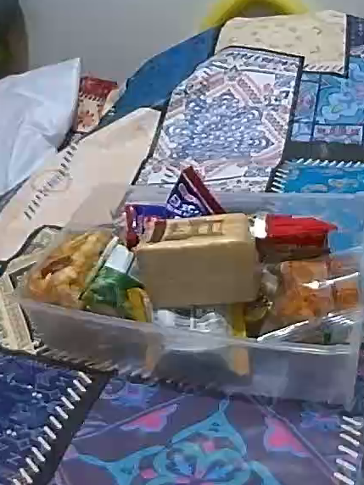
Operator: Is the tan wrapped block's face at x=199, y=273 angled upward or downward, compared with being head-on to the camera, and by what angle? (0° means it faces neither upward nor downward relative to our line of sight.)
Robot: 40 degrees down.
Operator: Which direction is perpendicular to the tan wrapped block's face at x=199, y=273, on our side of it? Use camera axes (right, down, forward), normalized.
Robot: [-0.11, 0.60, -0.79]
